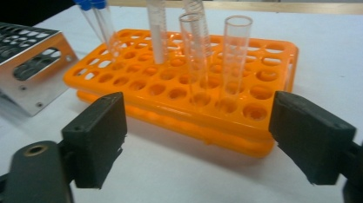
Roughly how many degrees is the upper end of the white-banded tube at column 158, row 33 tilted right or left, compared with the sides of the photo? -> Left by 5 degrees.
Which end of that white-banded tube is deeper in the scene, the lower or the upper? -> Lower.
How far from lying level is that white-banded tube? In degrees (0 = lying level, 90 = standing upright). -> 80 degrees.
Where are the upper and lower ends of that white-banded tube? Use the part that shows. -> column 155, row 0 and column 161, row 63
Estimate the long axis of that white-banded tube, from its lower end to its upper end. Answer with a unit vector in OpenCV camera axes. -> [0.00, -0.69, -0.72]
